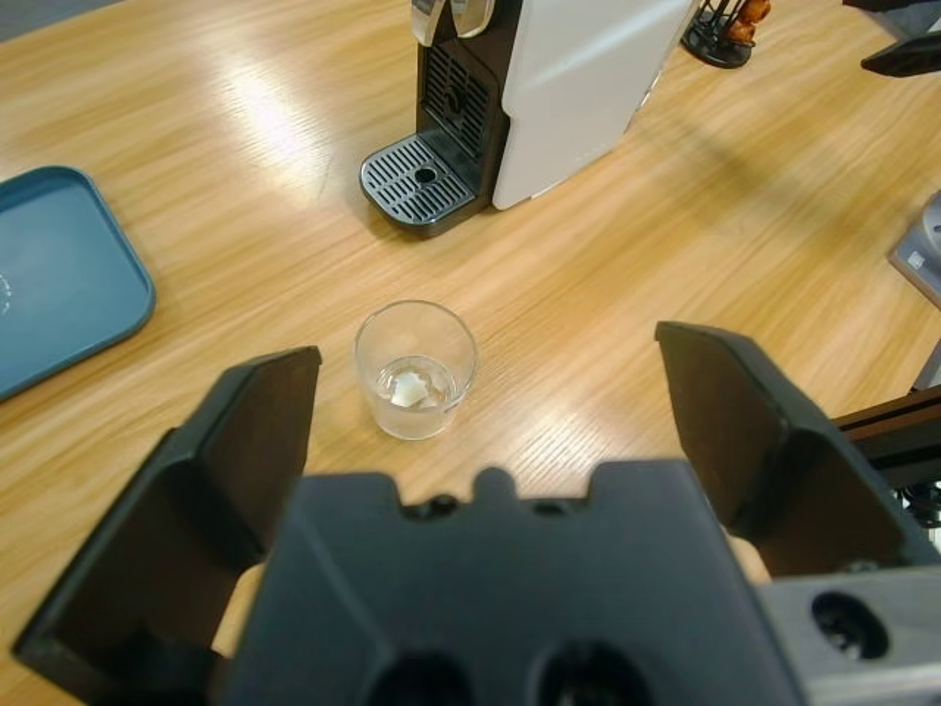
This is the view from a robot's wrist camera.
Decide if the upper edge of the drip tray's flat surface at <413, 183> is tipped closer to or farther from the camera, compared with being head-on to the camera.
Farther from the camera

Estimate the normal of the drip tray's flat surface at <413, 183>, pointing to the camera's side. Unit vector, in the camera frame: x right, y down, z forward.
[0.17, -0.39, -0.91]

